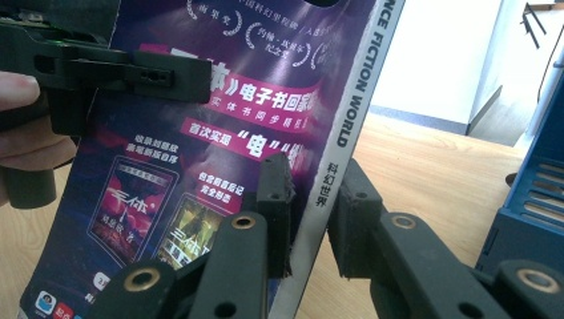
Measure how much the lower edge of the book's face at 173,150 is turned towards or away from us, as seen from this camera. 0°
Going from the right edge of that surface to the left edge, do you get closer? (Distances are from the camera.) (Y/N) N
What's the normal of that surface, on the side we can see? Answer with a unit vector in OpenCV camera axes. [-0.10, 0.03, -1.00]
